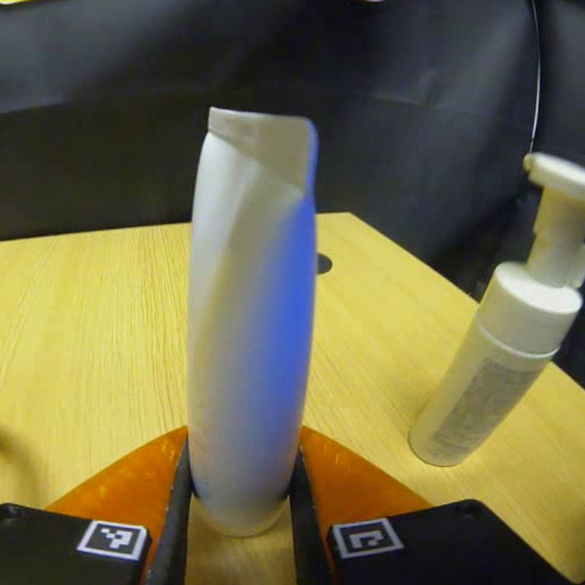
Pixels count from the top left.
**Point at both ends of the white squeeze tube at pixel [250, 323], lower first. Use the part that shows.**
[238, 535] and [260, 110]

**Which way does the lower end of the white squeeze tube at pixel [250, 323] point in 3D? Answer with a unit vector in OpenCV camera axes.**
(-0.07, 0.96, 0.26)

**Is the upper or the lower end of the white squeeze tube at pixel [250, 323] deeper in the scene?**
lower

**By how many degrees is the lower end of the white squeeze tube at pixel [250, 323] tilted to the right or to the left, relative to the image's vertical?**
3 degrees left

